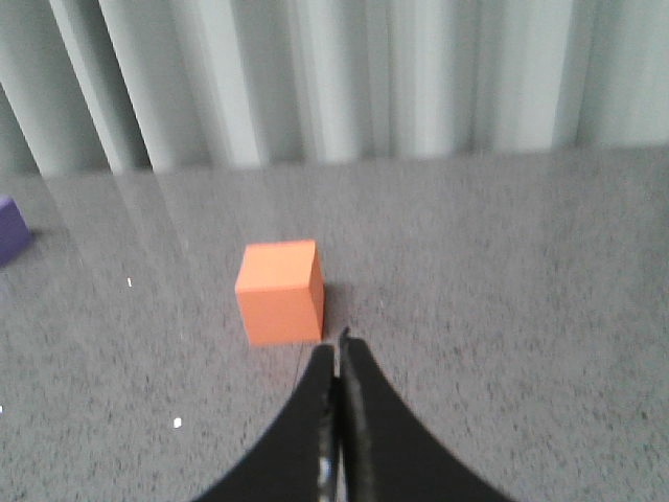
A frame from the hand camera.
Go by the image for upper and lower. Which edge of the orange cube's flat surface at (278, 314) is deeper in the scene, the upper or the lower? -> lower
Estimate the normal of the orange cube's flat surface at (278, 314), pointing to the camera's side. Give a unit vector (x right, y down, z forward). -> (0.00, 0.59, -0.81)
